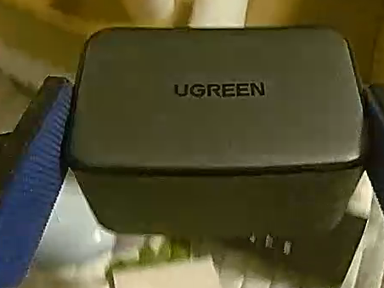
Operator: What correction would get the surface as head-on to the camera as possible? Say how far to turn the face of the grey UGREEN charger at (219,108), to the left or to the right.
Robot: Turn it right by 1°.
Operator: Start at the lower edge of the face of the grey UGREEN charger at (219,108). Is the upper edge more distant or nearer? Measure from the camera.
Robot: More distant.
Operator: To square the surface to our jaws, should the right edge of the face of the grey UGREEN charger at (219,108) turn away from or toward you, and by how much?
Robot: Turn it away from me by 1°.
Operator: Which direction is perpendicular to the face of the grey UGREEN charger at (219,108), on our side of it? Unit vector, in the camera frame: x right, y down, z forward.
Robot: [-0.05, -0.43, -0.90]
